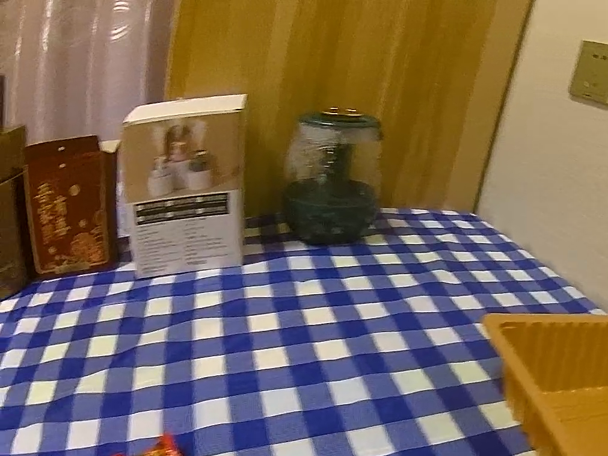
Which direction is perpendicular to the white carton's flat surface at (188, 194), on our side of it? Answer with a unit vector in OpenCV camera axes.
(0.11, 0.36, -0.93)
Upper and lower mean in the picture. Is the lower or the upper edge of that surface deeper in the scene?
The lower edge.
